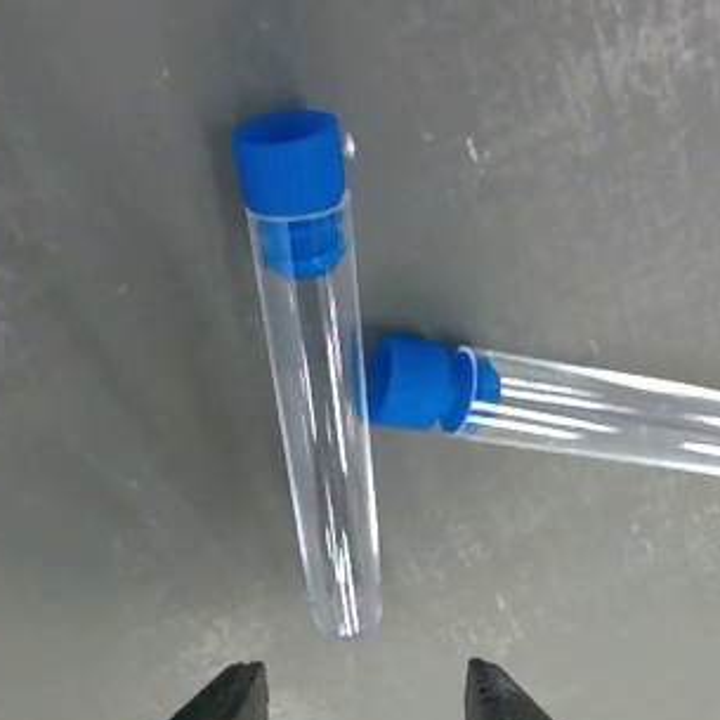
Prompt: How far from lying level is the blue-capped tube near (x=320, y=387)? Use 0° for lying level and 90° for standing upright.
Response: 6 deg.

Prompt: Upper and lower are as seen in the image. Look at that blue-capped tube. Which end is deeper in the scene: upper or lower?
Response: The lower end.

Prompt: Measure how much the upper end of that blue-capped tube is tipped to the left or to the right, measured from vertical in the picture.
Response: To the left by 7 deg.

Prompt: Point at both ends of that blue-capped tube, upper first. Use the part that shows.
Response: (x=284, y=112) and (x=353, y=636)

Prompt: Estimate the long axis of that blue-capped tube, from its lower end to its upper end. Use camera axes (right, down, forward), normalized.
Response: [-0.07, -0.81, -0.58]

